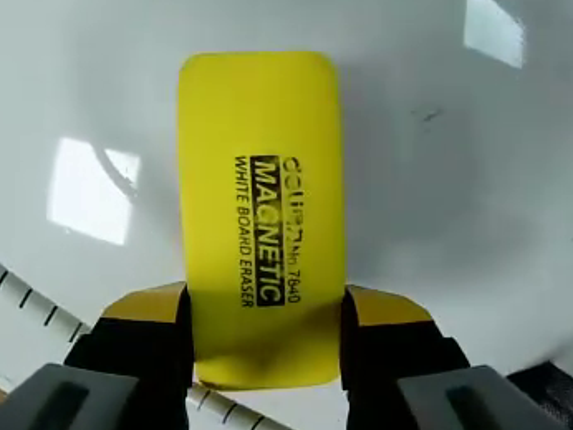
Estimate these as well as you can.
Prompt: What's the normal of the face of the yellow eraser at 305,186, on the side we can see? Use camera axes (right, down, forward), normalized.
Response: x=0.11, y=0.10, z=-0.99

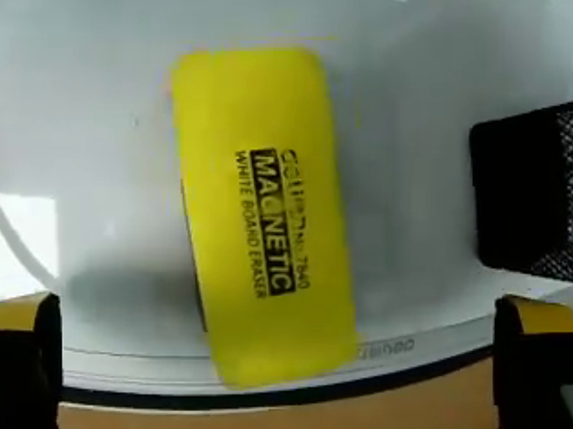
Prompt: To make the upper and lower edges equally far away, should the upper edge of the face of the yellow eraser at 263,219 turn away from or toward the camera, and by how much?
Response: turn it 6 deg away from the camera

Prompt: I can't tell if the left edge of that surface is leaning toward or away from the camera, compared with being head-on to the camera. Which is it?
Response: toward

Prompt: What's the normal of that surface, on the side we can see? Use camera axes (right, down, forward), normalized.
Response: x=0.21, y=0.09, z=-0.97

